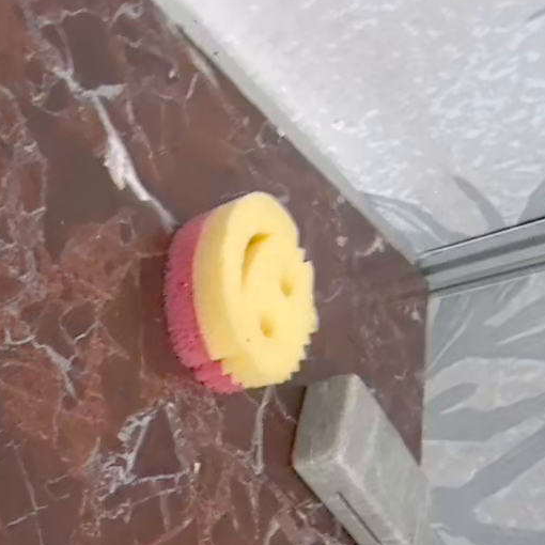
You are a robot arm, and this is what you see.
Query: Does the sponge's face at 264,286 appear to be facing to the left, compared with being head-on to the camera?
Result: no
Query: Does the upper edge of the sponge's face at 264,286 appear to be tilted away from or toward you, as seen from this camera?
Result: away from me
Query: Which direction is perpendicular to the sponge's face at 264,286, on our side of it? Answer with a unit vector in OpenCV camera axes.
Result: x=0.86, y=-0.20, z=-0.46
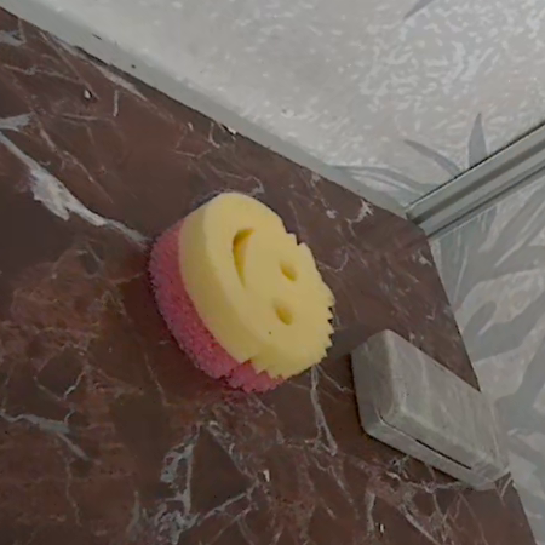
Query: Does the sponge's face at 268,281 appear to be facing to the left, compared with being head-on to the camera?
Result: no
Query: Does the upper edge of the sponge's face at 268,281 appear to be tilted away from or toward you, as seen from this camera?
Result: away from me
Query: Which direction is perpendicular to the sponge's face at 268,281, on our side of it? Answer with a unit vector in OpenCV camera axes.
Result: x=0.74, y=-0.45, z=-0.50
